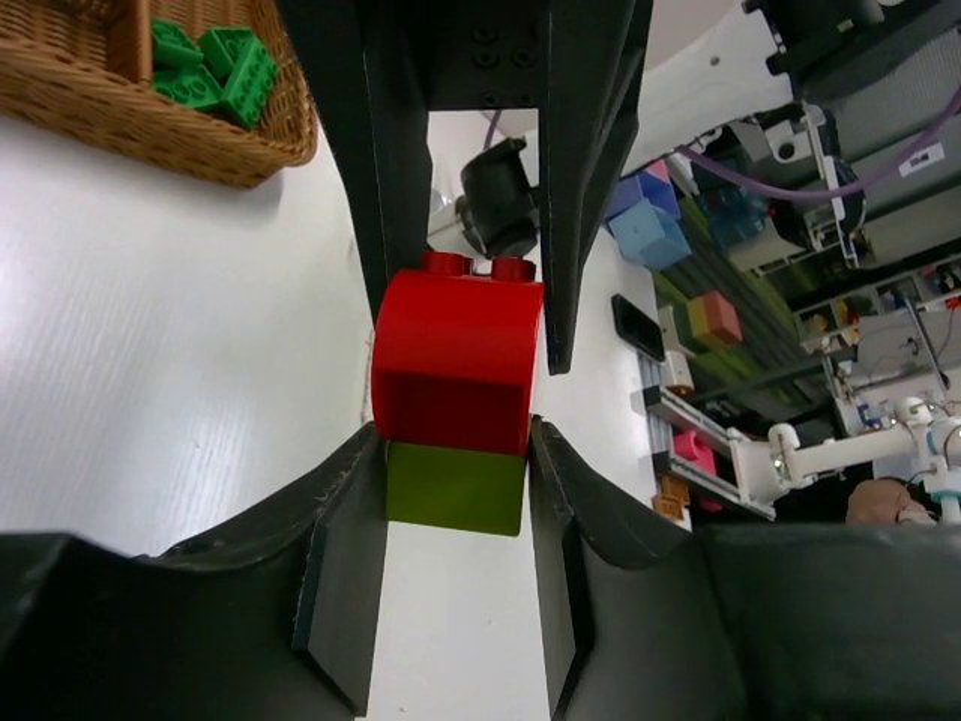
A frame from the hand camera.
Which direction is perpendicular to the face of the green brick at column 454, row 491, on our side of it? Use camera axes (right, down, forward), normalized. (-0.11, 0.29, -0.95)
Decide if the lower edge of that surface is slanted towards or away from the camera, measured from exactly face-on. away
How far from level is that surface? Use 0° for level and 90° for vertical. 66 deg
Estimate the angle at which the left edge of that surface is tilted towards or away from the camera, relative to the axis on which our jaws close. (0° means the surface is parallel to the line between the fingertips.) away by 6 deg
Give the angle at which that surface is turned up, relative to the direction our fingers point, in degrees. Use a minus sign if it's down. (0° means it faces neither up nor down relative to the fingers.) 33
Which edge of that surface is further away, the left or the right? left
